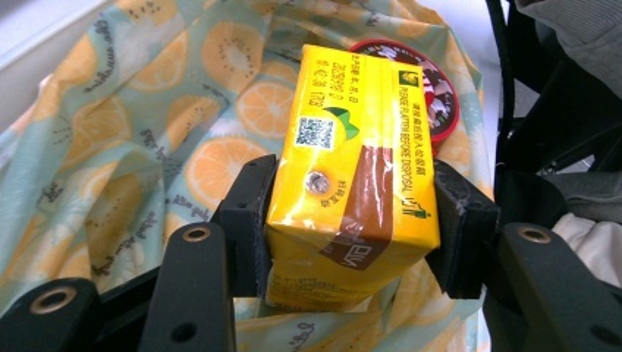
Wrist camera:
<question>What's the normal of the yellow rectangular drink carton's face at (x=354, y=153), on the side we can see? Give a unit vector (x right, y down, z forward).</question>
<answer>x=0.14, y=-0.49, z=-0.86</answer>
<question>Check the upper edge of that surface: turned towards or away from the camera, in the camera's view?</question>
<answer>Away</answer>
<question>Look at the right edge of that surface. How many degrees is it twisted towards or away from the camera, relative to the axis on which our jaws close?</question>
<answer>8 deg away</answer>
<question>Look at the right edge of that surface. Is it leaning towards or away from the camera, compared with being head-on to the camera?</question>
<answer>Away</answer>
